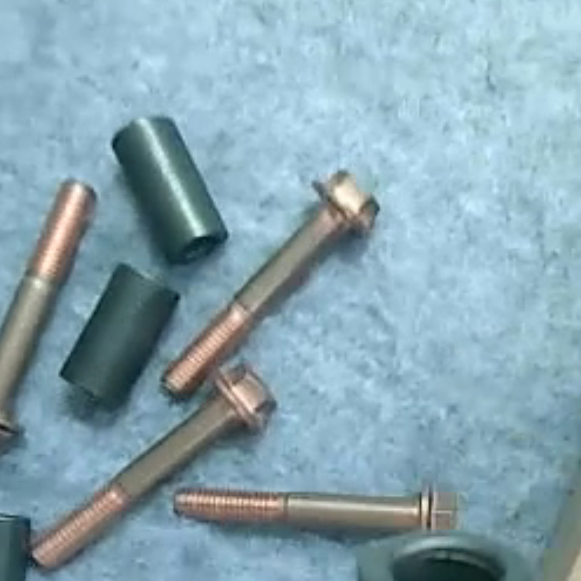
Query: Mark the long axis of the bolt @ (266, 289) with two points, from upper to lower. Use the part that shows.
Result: (363, 187) and (169, 390)
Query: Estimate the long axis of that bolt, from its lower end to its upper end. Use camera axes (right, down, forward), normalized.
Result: (0.69, -0.72, 0.02)
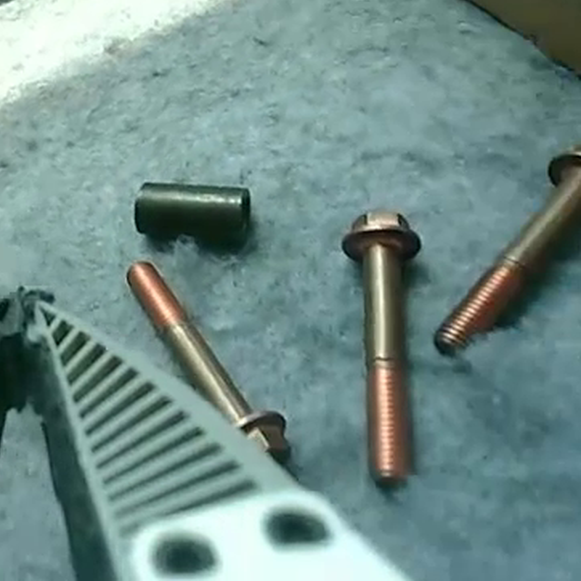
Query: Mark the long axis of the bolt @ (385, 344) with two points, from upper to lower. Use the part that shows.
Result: (380, 212) and (390, 486)
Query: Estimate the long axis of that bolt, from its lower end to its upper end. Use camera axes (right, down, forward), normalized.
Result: (0.05, -0.89, 0.46)
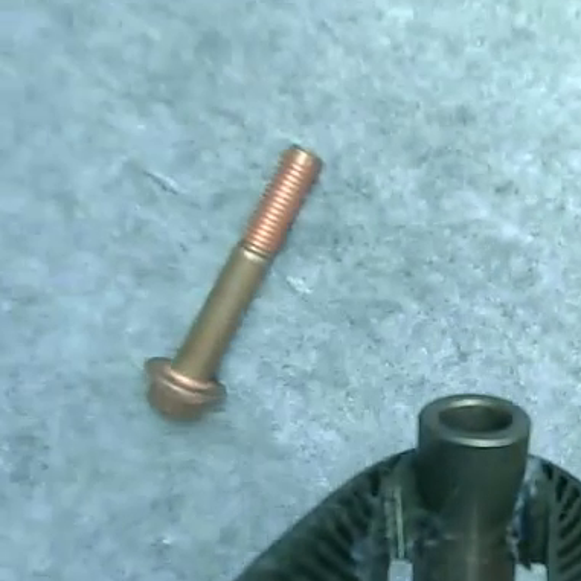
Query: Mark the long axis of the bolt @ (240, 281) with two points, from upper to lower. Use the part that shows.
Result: (309, 151) and (167, 417)
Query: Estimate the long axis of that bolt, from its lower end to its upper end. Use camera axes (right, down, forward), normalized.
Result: (0.46, -0.87, -0.17)
